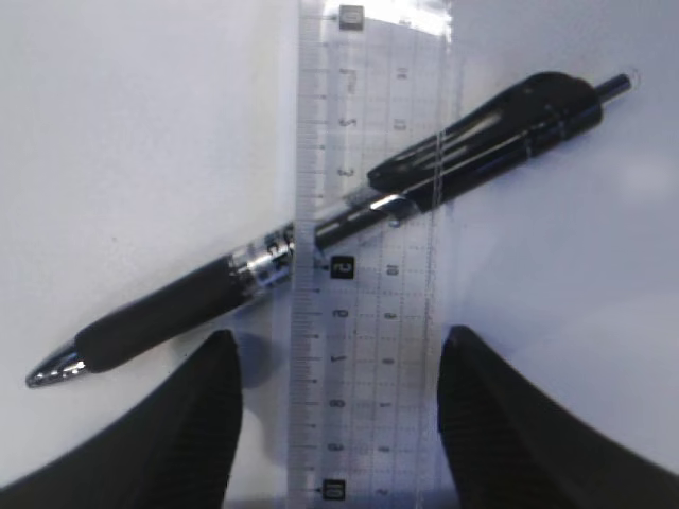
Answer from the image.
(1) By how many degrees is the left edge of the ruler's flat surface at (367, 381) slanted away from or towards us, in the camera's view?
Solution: 8 degrees towards us
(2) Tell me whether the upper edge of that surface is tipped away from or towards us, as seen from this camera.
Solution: towards us
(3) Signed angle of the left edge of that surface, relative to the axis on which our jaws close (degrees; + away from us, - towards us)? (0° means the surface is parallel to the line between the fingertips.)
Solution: -3
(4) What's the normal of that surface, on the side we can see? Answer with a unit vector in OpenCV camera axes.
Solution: (0.07, 0.13, -0.99)
